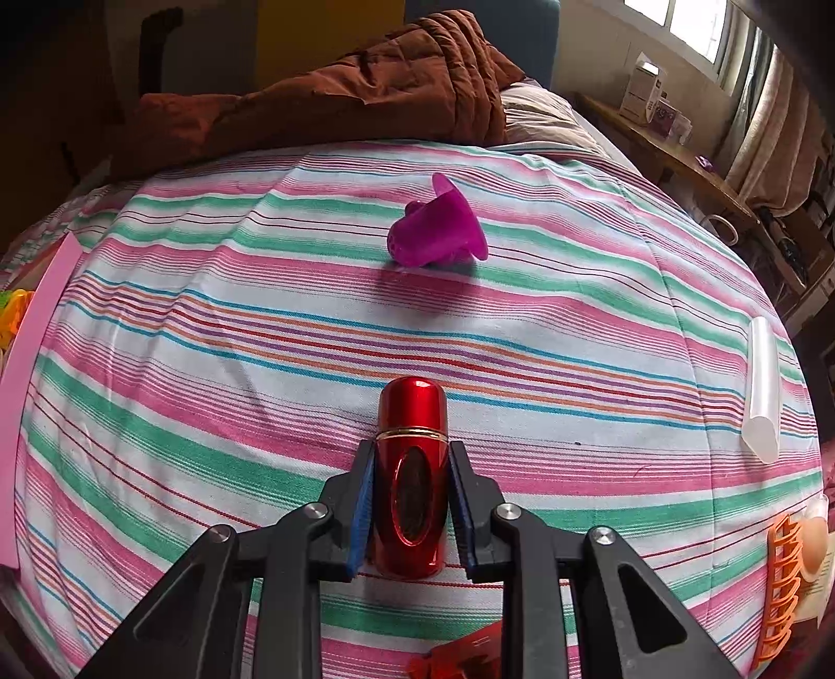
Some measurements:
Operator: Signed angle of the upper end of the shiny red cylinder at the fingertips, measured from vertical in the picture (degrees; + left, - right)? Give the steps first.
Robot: Ends: upper (413, 376); lower (409, 578)
Result: -1
